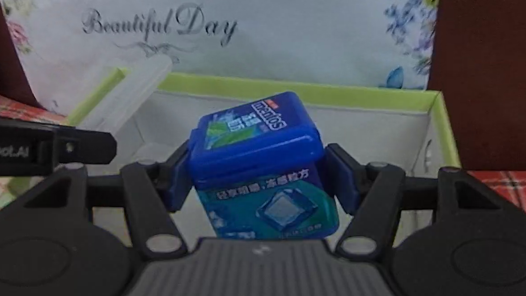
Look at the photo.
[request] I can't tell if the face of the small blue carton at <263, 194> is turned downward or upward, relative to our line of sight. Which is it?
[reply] Down
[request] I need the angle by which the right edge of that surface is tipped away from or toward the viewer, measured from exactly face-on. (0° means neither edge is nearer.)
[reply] Away by 1°
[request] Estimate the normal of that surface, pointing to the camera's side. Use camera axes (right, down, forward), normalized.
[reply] x=0.01, y=0.42, z=-0.91
